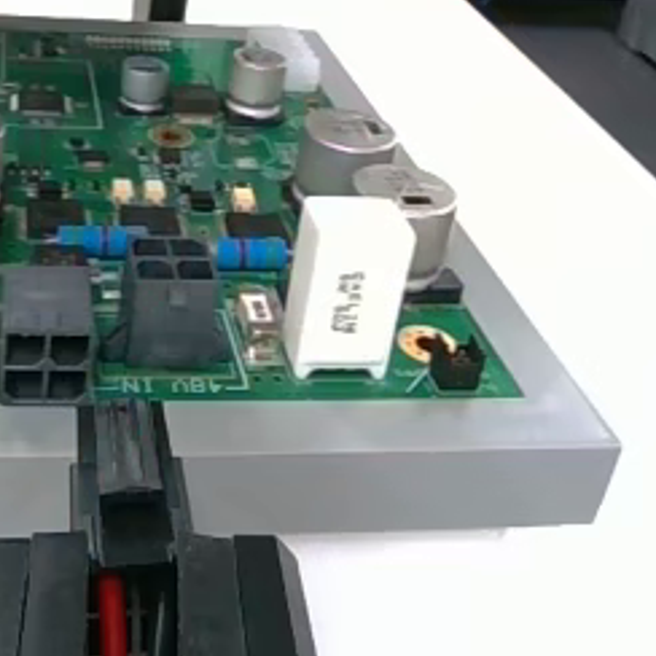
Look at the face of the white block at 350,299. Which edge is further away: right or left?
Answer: right
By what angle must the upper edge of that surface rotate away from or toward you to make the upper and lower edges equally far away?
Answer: turn it away from me by 31°
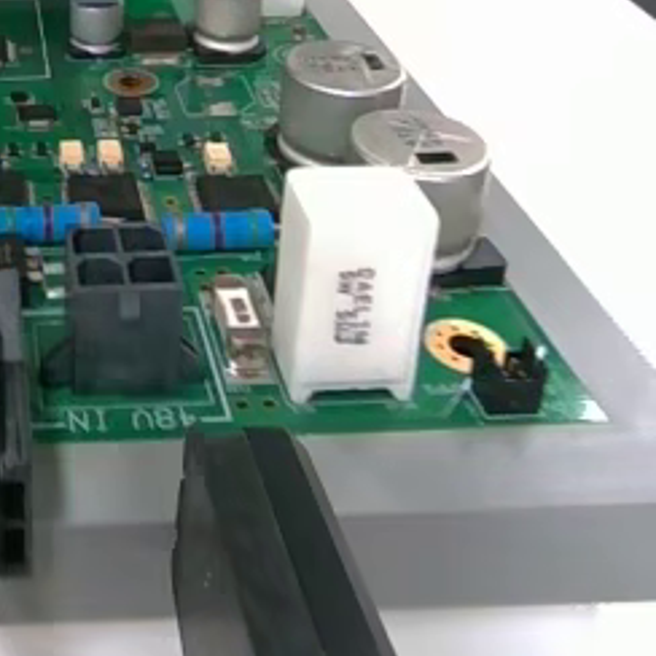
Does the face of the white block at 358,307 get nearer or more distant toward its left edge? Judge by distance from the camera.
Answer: nearer
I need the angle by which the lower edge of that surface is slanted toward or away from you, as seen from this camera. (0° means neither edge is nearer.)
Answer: away by 34°
